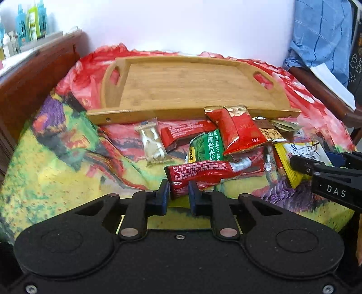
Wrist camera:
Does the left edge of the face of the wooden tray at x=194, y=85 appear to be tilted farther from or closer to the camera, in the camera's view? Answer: Closer.
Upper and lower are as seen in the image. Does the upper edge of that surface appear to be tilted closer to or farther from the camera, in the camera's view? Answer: Farther.
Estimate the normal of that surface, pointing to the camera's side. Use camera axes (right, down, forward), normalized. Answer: [0.08, -0.67, -0.73]
